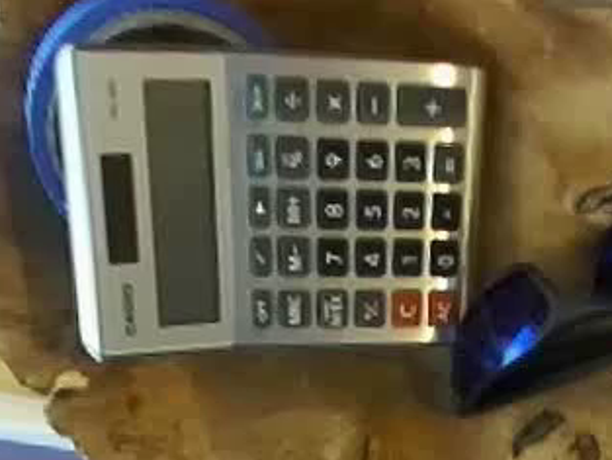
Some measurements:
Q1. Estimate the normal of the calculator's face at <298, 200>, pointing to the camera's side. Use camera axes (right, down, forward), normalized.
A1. x=0.23, y=0.23, z=-0.95

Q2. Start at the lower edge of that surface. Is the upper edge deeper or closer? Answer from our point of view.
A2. closer

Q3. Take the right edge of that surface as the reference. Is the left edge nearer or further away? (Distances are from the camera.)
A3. nearer

